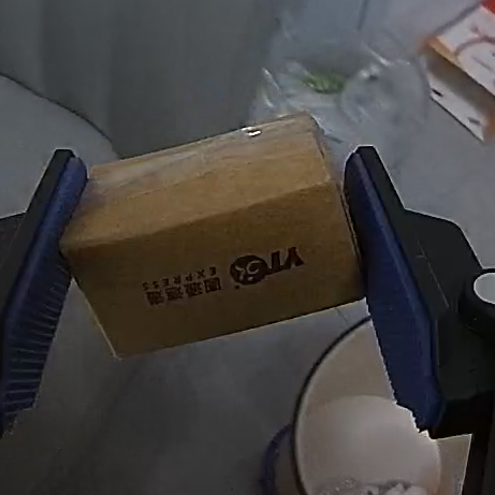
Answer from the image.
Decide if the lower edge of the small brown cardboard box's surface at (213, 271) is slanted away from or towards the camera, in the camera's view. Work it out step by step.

Normal (right, down, forward): (0.05, 0.57, -0.82)
Result: Away.

